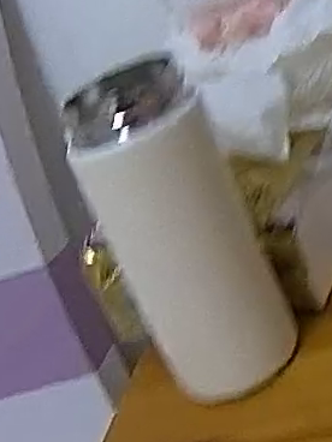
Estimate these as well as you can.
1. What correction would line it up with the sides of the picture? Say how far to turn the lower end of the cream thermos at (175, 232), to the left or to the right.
Turn it 25° left.
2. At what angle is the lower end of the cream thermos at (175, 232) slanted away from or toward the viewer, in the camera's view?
23° away.
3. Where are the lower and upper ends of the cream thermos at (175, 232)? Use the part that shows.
(255, 390) and (105, 71)
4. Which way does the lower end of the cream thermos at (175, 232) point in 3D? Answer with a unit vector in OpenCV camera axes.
x=0.42, y=0.83, z=0.36
